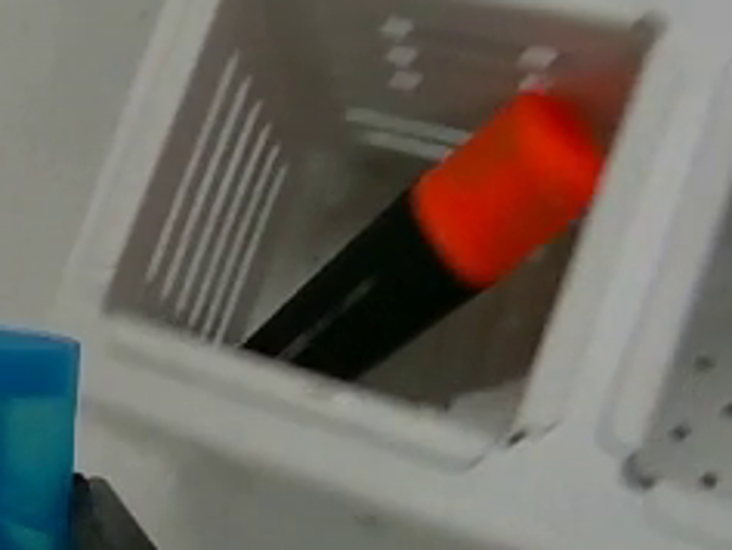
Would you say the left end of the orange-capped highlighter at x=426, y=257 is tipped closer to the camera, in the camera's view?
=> no
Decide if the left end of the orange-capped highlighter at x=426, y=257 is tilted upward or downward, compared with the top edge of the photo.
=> downward
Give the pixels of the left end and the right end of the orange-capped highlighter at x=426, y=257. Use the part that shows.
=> x=277, y=380 and x=588, y=122
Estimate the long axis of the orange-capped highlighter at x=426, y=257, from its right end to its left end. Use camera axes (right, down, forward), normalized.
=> (-0.67, 0.59, 0.45)
